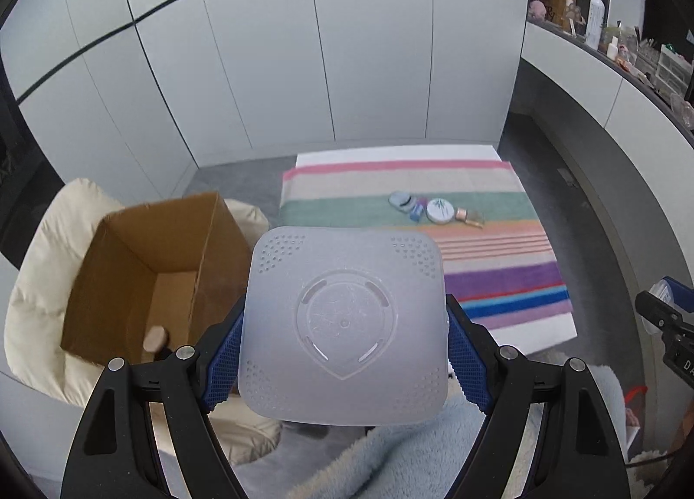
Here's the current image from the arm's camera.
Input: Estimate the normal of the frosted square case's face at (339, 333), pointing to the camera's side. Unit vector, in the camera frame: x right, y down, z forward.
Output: x=0.00, y=-0.31, z=-0.95
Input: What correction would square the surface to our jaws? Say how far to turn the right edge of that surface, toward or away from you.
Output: turn it 1° away from me
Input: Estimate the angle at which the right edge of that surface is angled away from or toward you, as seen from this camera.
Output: 2° toward
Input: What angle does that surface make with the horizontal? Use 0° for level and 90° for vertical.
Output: 15°
